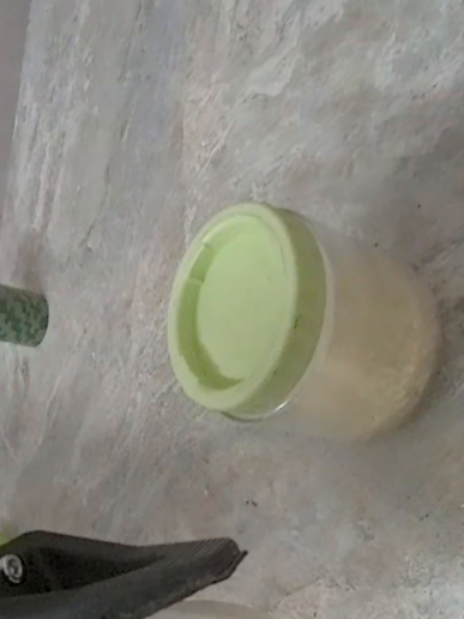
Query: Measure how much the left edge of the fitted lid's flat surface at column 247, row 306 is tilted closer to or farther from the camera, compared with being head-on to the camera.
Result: farther from the camera by 52 deg
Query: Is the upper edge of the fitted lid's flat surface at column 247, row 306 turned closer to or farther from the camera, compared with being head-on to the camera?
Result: farther from the camera
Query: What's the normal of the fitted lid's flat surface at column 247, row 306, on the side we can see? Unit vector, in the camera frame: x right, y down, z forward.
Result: [-0.79, -0.14, -0.60]
